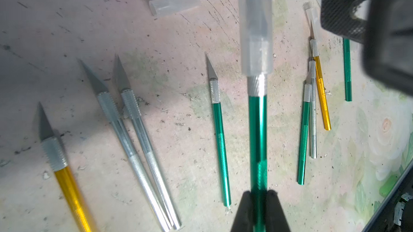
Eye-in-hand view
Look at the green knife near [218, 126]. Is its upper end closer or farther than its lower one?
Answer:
closer
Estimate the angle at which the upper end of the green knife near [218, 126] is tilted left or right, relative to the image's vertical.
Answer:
7° left
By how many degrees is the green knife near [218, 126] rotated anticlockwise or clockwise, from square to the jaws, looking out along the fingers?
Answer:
7° anticlockwise
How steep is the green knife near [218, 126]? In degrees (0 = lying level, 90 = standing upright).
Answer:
1°
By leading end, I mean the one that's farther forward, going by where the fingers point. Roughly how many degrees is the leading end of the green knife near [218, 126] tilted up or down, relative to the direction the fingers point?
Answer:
66° up
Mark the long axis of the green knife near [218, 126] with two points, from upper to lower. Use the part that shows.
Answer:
[210, 54] and [228, 207]
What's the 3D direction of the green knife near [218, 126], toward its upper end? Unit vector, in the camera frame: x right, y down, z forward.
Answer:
(-0.14, -0.98, -0.16)
